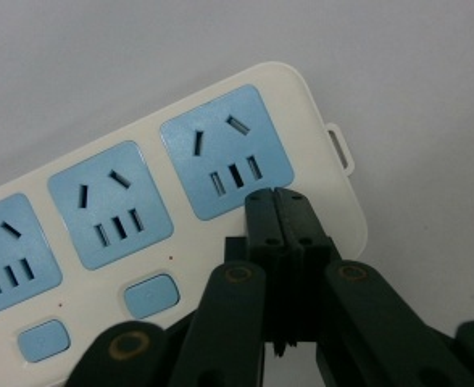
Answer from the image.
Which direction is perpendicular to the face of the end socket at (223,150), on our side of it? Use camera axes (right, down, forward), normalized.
[-0.09, 0.04, -1.00]
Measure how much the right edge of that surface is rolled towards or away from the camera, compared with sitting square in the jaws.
Towards by 4 degrees.
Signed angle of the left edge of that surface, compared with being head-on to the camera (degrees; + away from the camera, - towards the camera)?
7
